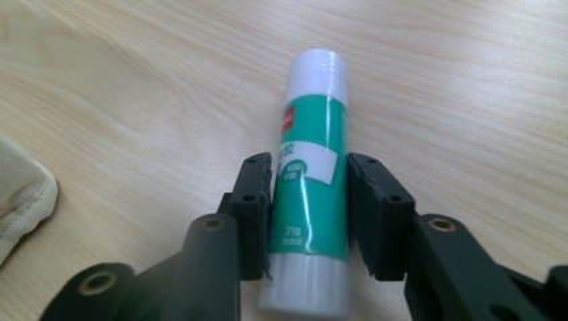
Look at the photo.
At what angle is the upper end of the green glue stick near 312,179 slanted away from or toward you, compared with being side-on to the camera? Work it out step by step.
Ends: upper 317,50; lower 306,316
Axis, lower to upper (right, down, forward): x=0.08, y=-0.89, z=0.45
Result: away by 29°
